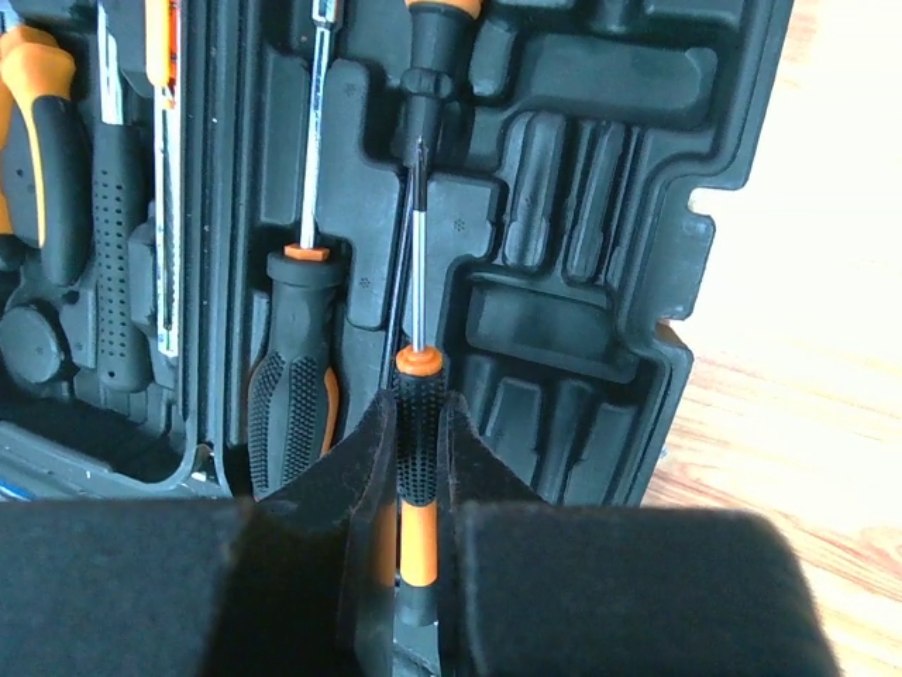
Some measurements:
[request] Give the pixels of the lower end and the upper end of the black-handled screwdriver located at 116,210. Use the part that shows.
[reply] 119,392 and 112,5
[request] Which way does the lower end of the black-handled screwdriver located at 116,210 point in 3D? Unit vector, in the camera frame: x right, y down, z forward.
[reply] [-0.15, 0.95, 0.28]
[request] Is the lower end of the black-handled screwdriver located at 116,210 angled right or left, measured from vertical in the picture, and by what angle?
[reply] right by 1 degree
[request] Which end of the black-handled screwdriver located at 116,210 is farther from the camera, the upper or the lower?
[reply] lower
